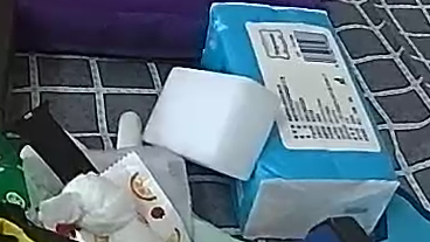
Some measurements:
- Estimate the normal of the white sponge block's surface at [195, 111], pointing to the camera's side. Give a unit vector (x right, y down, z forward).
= x=-0.70, y=-0.40, z=-0.60
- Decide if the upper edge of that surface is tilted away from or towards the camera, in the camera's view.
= away
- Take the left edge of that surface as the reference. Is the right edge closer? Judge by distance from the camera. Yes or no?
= yes
